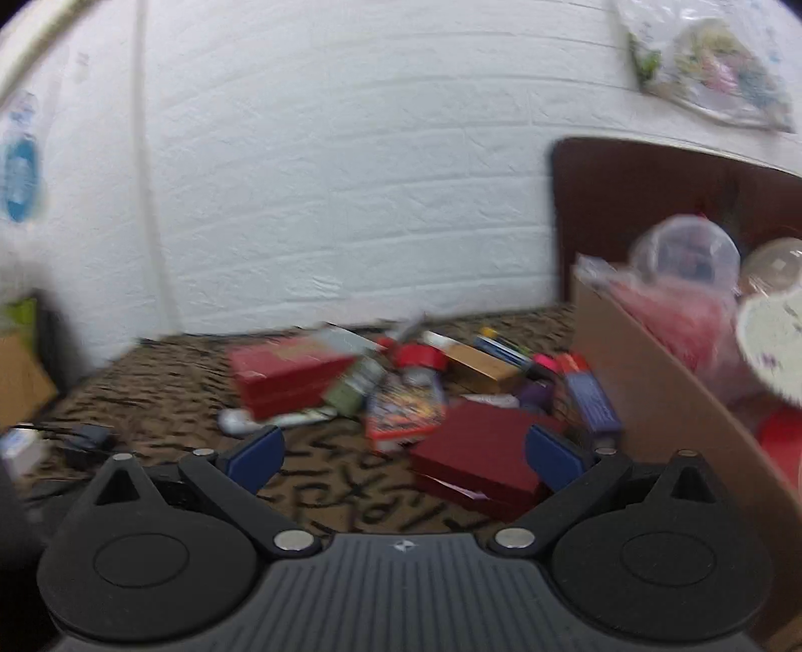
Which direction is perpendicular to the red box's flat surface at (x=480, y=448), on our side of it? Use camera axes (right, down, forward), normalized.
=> x=-0.13, y=-0.91, z=-0.38
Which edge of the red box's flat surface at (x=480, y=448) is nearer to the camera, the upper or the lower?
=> Lower.
